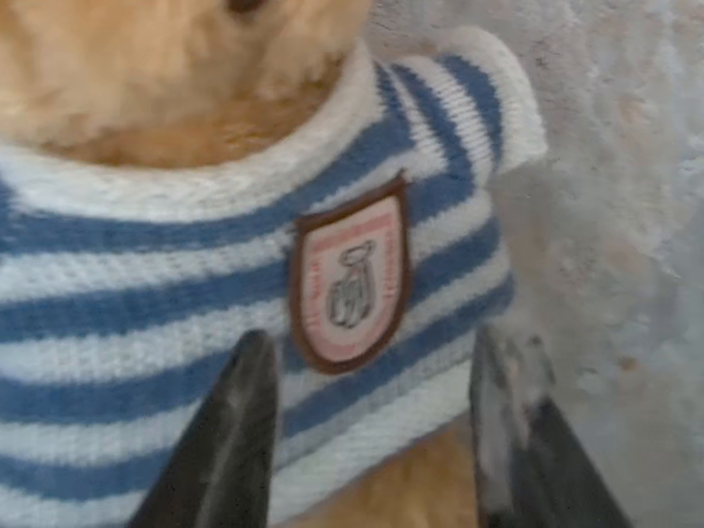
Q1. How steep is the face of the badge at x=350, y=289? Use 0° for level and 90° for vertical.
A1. 46°.

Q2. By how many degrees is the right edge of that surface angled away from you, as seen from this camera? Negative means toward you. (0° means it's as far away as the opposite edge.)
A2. 28

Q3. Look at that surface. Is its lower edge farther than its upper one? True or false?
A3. True.

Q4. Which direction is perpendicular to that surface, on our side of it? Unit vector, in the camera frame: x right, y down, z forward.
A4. [0.44, 0.34, -0.83]

